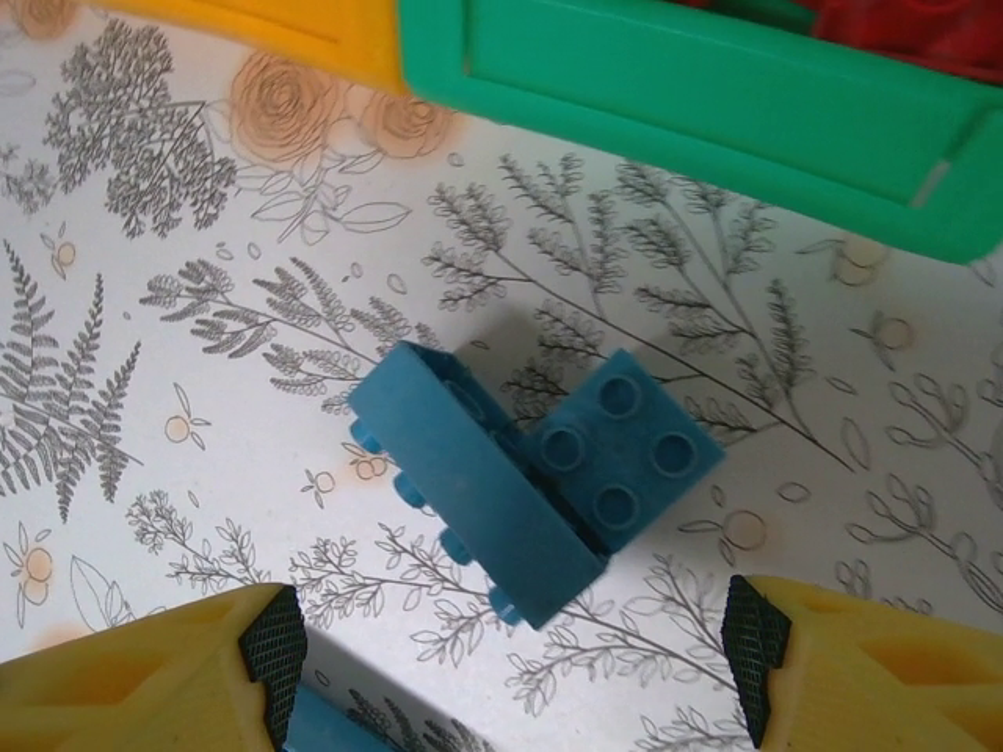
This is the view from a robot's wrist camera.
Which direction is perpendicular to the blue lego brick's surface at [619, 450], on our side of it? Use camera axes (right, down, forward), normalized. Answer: [-0.26, -0.10, -0.96]
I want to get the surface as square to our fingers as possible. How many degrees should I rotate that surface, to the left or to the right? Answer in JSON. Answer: {"turn": "right", "degrees": 17}
